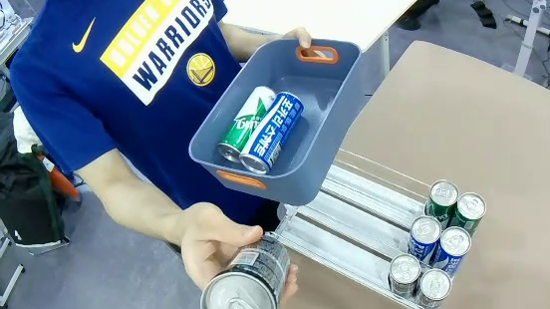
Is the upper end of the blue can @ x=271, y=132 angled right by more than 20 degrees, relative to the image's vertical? yep
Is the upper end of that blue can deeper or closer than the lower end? deeper
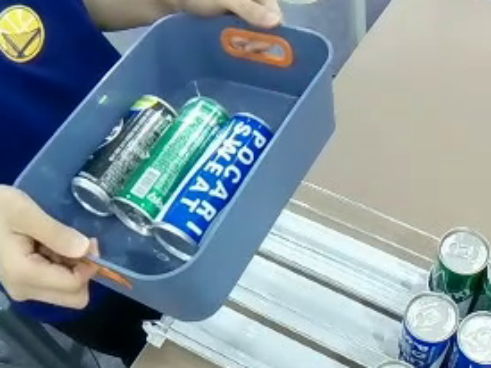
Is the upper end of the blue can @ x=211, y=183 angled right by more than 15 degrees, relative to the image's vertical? yep
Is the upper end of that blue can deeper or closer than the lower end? deeper
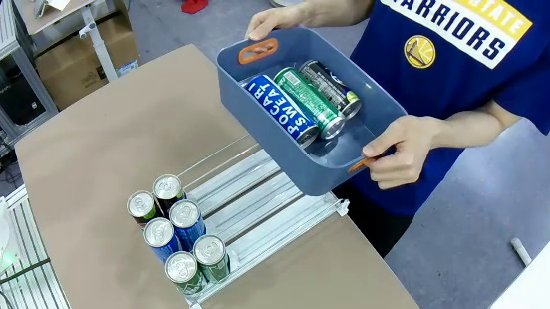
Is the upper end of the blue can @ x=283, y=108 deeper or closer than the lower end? deeper
